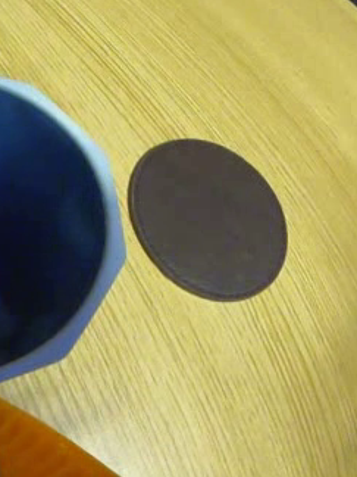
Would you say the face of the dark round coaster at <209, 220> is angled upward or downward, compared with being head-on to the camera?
upward

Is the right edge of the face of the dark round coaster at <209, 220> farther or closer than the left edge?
farther

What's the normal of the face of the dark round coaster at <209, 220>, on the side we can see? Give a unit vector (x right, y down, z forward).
(0.48, -0.38, -0.79)

